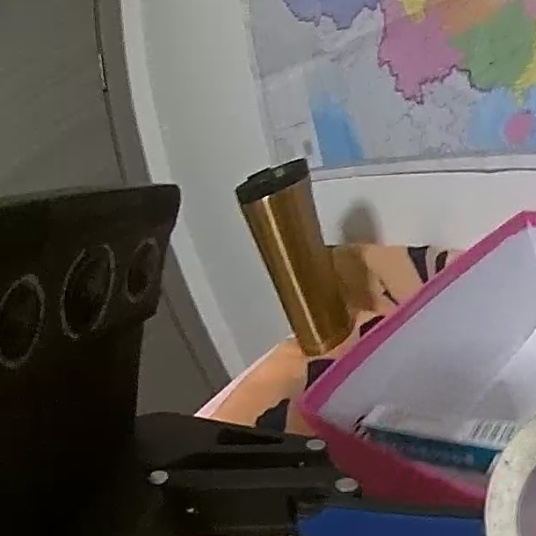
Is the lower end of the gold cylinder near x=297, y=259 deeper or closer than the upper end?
deeper
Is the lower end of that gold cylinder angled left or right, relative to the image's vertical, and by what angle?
16° right
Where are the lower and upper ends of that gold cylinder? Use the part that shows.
x=328, y=352 and x=274, y=165
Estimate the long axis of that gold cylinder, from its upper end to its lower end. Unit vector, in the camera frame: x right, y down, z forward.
[0.34, 0.88, 0.32]
